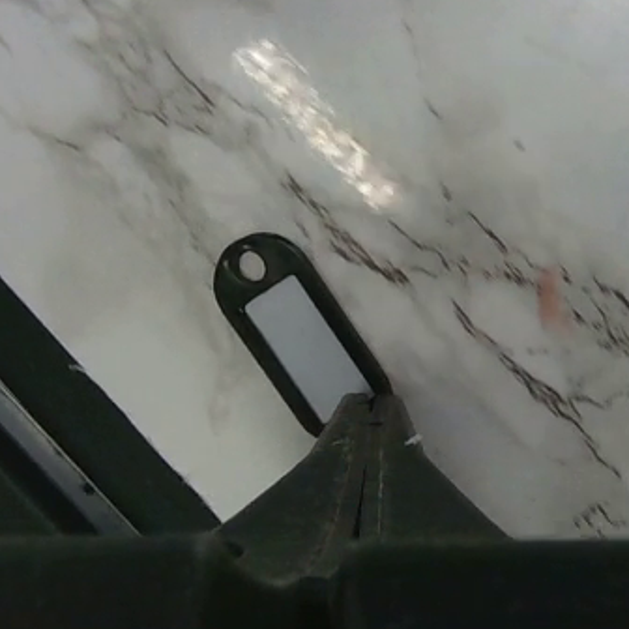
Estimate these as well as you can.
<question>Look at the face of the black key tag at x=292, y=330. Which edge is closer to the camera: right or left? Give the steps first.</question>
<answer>Normal (right, down, forward): [-0.31, 0.30, -0.90]
Result: the right edge</answer>
